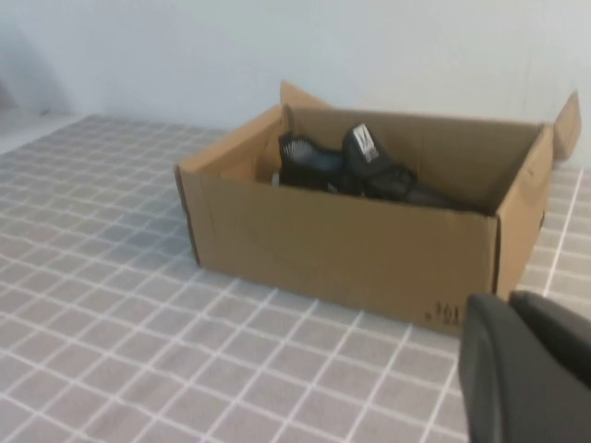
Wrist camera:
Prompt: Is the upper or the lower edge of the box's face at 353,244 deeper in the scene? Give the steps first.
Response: Normal (right, down, forward): x=-0.49, y=0.49, z=-0.72
Result: The lower edge

